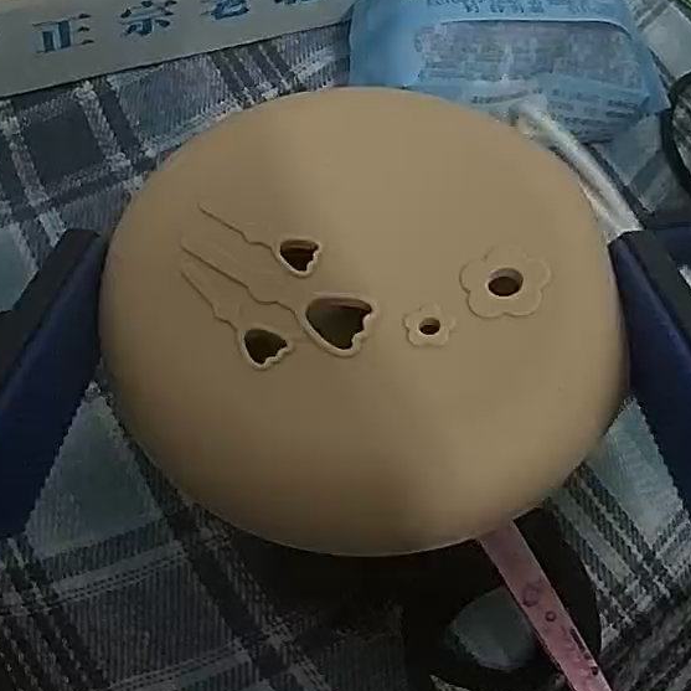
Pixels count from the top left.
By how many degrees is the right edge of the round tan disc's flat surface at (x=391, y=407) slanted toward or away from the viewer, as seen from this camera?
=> Away from the viewer by 4 deg
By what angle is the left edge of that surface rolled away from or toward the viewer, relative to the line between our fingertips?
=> Toward the viewer by 1 deg
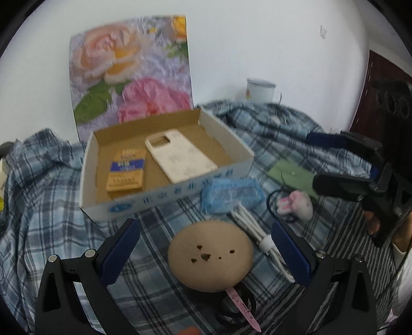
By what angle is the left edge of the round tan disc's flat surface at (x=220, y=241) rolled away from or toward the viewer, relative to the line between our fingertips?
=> Away from the viewer by 2 deg
